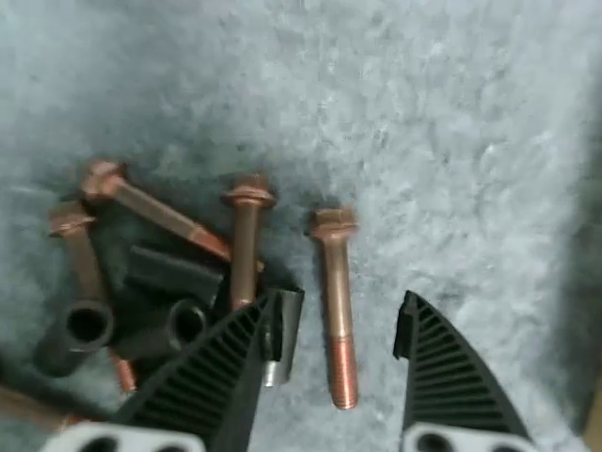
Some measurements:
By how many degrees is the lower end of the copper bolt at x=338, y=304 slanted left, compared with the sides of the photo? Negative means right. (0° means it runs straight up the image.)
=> -4
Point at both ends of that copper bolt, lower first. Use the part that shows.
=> x=346, y=409 and x=331, y=208
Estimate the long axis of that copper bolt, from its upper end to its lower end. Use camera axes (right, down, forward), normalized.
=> (0.07, 1.00, -0.02)
